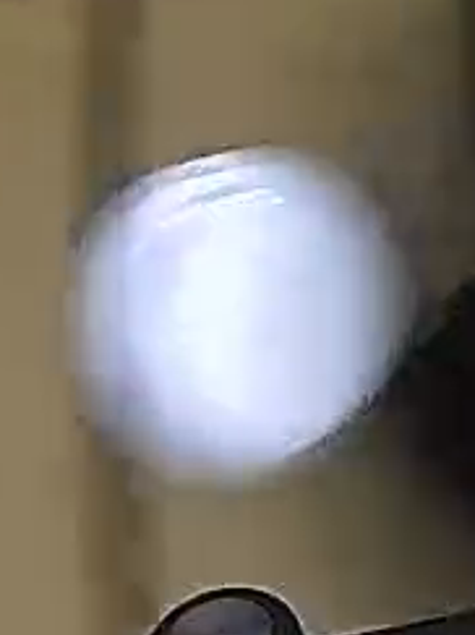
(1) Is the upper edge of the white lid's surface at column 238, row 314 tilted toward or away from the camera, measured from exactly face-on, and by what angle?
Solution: away by 2°
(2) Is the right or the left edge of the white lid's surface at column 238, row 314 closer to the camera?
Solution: right
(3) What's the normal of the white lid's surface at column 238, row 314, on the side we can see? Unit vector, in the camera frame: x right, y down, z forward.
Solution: x=-0.25, y=-0.04, z=-0.97
